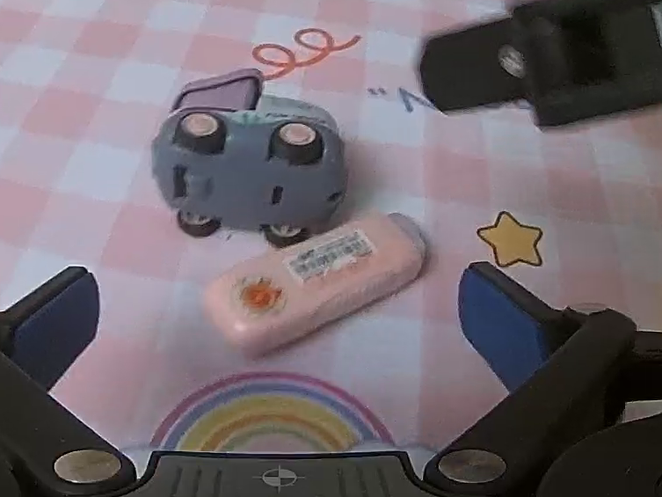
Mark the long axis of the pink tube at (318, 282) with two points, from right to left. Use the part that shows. (421, 231) and (214, 330)
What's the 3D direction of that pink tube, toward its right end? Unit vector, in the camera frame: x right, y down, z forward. (0.80, -0.37, 0.48)
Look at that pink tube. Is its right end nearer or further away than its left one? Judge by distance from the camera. further away
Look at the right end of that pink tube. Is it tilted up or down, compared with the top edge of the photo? up
